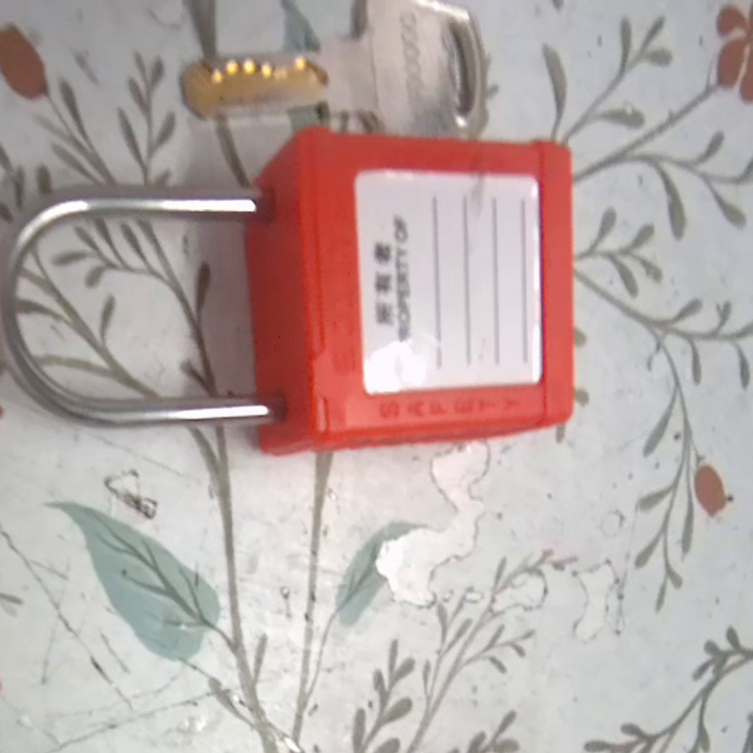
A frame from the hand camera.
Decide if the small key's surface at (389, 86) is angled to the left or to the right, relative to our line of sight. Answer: to the right
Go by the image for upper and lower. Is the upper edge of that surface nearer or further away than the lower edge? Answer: further away
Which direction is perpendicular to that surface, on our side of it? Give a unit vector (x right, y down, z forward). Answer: x=0.53, y=-0.21, z=-0.82
